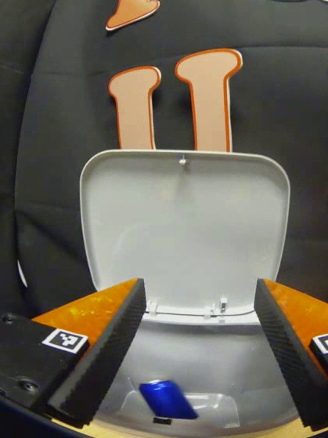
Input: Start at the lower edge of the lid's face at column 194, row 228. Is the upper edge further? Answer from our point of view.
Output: No
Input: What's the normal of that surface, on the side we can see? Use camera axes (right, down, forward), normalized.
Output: [-0.15, 0.38, -0.91]
